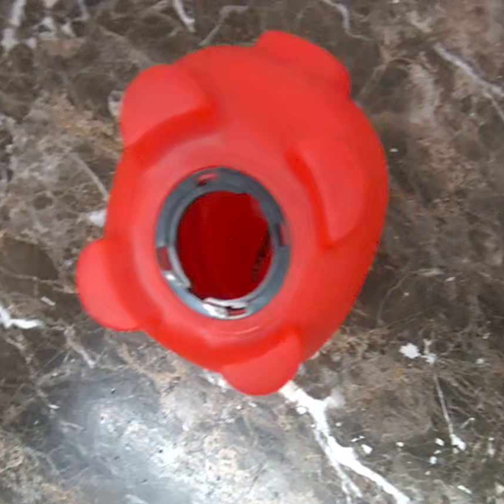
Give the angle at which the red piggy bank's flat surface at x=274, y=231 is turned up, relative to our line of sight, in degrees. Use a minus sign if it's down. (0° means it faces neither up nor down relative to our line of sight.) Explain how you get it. Normal (right, down, forward): x=-0.17, y=-0.02, z=-0.99
Result: 4
